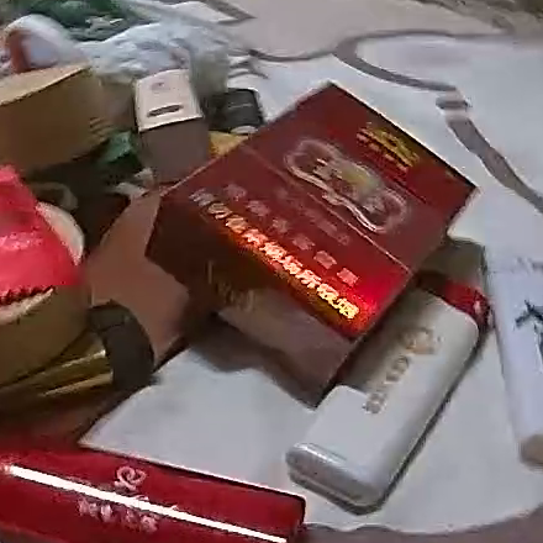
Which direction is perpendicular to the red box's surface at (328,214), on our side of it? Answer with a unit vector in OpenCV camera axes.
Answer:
[0.34, -0.65, -0.68]
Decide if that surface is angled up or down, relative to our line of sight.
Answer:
Up.
